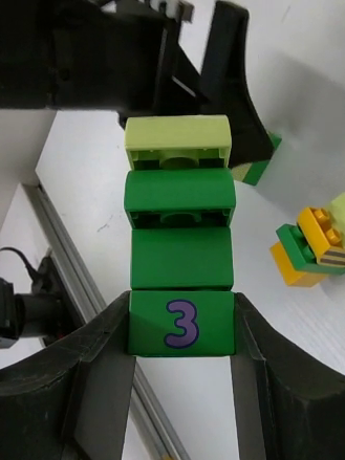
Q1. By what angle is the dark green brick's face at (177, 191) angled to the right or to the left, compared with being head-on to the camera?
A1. left by 3 degrees

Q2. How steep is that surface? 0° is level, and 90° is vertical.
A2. 47 degrees

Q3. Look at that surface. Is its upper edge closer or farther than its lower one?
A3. farther

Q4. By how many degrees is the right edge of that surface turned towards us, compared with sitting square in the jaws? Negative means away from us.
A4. 0

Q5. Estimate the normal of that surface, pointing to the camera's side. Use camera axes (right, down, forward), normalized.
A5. x=-0.06, y=-0.43, z=-0.90

